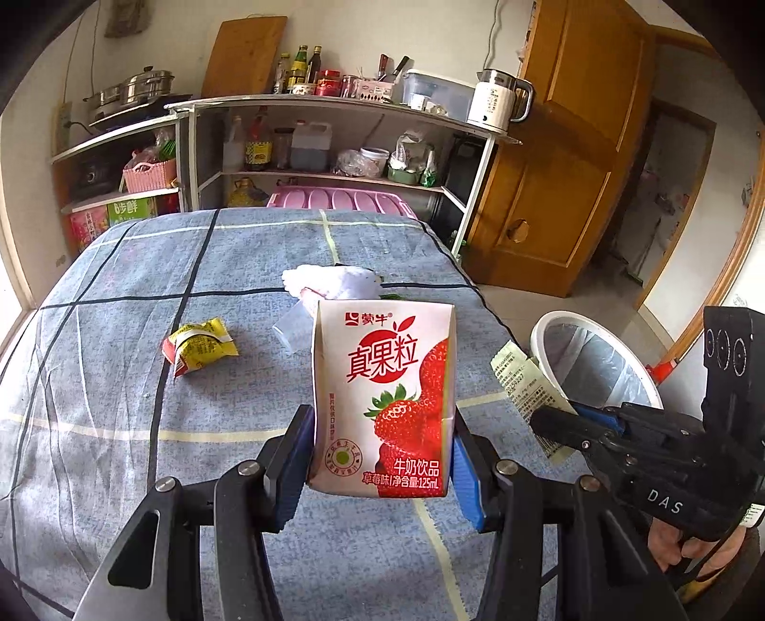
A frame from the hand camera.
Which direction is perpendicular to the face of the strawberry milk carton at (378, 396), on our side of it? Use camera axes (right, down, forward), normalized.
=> x=0.03, y=-0.19, z=-0.98
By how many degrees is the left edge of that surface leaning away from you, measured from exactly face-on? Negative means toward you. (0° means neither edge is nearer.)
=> -1
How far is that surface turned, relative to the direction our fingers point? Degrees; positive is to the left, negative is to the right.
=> -1
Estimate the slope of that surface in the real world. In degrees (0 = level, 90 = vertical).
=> 40°
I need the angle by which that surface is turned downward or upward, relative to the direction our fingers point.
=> Up by 22°
